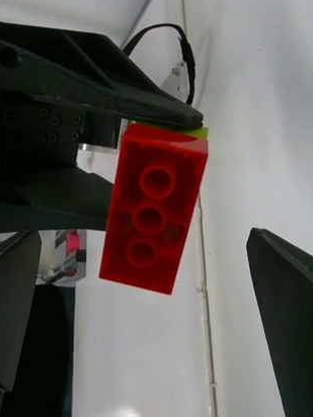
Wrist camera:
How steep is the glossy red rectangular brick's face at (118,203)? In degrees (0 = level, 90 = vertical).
64°.

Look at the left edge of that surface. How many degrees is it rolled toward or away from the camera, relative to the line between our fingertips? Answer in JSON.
{"direction": "away", "degrees": 8}

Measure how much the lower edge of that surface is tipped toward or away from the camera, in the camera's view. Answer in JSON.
{"direction": "away", "degrees": 25}

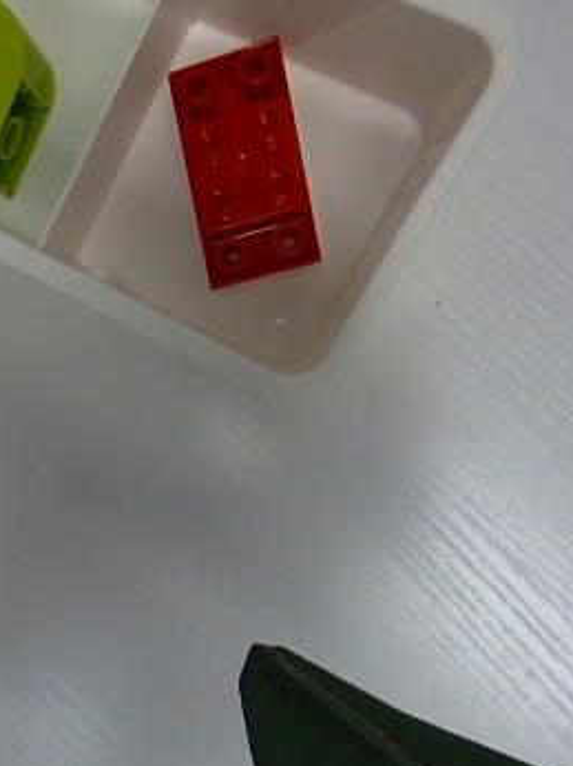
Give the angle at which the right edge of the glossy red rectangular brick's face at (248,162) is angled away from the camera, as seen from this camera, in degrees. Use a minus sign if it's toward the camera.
-5

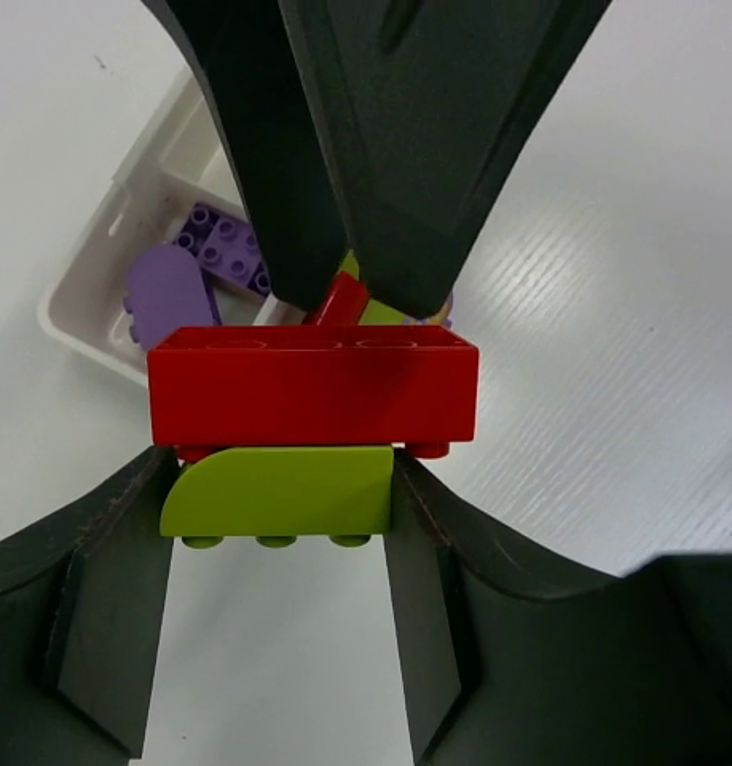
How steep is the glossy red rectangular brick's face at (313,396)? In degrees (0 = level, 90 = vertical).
22°.

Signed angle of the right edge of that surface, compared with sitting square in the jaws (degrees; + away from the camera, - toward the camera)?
1

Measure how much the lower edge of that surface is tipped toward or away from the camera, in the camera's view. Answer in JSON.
{"direction": "away", "degrees": 10}

